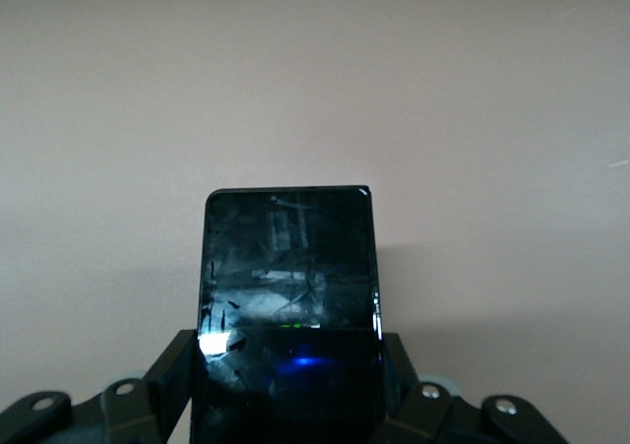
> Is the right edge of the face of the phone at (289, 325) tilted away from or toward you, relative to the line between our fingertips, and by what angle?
toward by 2 degrees
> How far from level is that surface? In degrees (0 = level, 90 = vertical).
10 degrees
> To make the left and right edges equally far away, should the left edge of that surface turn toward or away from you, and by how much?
turn it toward me by 6 degrees
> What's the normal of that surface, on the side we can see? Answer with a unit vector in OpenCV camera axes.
(-0.03, -0.29, -0.96)
